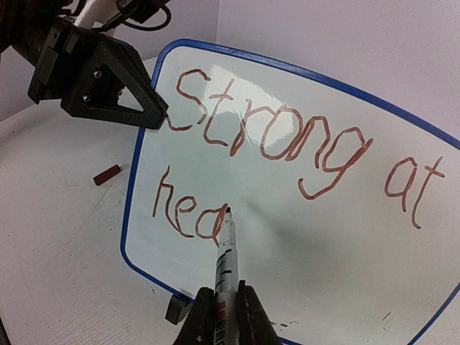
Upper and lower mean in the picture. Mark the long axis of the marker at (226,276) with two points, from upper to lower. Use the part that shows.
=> (227,207) and (225,344)
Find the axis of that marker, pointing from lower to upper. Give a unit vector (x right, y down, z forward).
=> [0.00, -0.39, 0.92]
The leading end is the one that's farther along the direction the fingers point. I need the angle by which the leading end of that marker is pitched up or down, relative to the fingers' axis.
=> down by 3 degrees
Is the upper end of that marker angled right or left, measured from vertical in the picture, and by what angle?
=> right by 1 degree
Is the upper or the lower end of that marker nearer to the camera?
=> lower
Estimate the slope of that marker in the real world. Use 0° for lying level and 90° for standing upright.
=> 24 degrees
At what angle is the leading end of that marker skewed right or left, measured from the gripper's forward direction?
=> right by 1 degree
